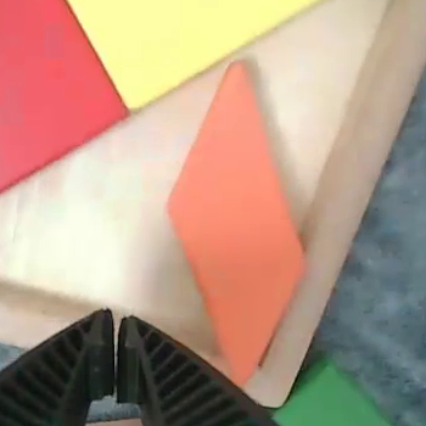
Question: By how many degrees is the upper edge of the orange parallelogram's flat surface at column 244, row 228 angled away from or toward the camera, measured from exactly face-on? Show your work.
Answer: Normal (right, down, forward): [0.03, 0.16, -0.99]
Result: Toward by 11°

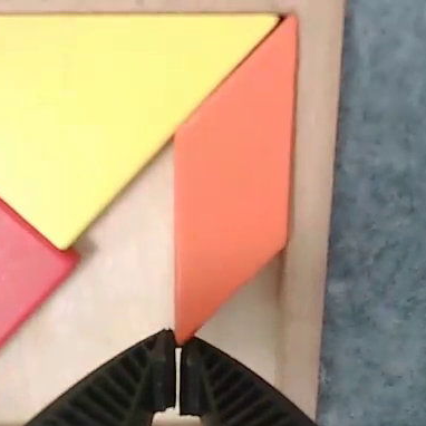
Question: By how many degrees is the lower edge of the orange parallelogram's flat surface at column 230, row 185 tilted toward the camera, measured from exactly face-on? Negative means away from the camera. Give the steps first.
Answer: Normal (right, down, forward): [0.06, 0.16, -0.99]
Result: -6

